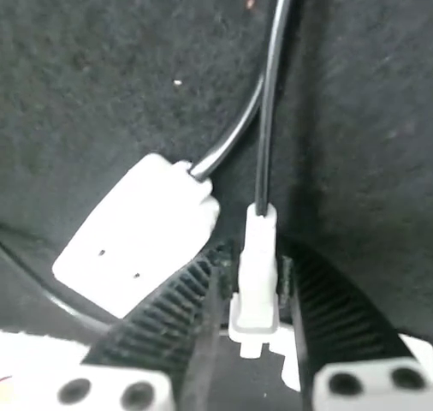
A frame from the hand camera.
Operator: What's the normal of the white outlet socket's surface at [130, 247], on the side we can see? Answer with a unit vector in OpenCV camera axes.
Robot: [-0.13, 0.36, -0.92]
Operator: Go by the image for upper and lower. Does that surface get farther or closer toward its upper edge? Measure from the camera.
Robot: closer
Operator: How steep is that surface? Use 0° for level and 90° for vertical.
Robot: 19°
